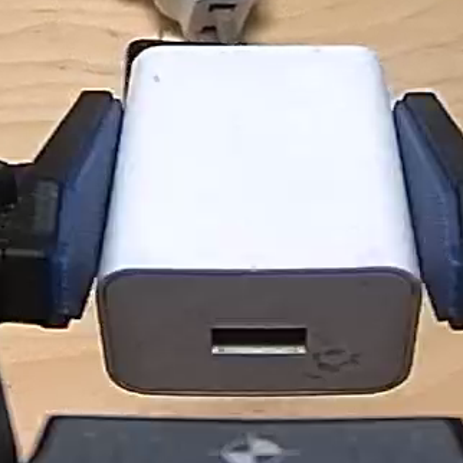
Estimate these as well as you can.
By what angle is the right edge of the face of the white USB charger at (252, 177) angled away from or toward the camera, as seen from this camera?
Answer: Toward by 1 degree.
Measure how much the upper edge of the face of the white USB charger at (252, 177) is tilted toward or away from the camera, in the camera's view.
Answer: Away by 51 degrees.
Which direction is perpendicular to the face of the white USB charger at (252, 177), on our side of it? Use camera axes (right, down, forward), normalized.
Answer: x=-0.02, y=-0.75, z=-0.66
